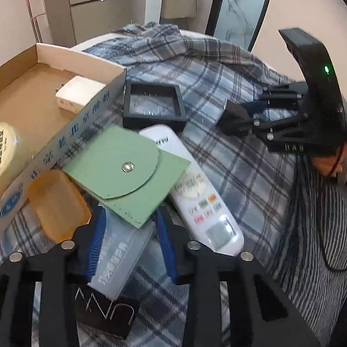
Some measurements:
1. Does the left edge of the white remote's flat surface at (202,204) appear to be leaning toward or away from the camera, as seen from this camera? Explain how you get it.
Normal (right, down, forward): [0.24, -0.48, -0.85]
Result: Toward
